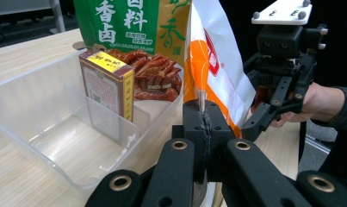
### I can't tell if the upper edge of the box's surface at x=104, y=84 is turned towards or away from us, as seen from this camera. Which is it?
towards

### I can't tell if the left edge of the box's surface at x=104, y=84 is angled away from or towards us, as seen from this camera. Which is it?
away

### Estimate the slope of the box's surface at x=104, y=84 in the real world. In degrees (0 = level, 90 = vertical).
88°

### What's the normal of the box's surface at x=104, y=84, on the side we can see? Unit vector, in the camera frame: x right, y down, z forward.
[-0.49, 0.54, -0.68]

